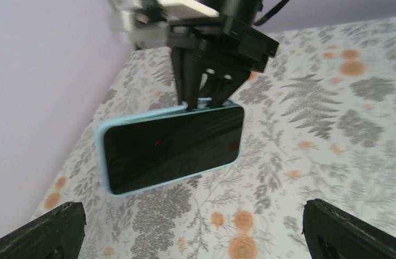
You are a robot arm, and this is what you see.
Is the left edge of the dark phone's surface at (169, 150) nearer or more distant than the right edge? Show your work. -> Normal (right, down, forward): (0.51, 0.38, -0.77)
Result: nearer
